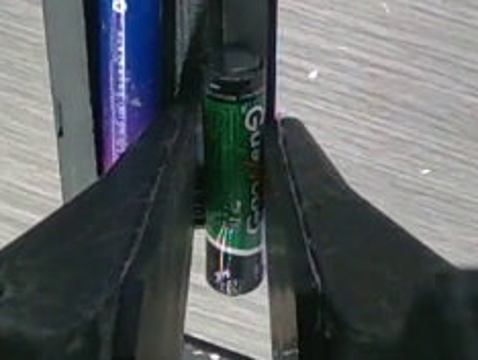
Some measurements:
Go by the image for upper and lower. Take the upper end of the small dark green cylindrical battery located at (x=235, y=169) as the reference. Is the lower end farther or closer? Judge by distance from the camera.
farther
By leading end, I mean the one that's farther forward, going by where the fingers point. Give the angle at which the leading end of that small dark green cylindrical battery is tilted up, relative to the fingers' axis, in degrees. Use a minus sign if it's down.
50
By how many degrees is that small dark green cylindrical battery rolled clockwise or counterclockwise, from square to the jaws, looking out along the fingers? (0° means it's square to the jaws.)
0 deg
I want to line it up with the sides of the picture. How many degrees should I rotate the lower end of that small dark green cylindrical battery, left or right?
0 deg
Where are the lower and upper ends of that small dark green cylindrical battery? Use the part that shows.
(x=235, y=295) and (x=235, y=47)
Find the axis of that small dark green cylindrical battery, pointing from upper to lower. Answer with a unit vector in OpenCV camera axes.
(0.00, 0.94, 0.33)
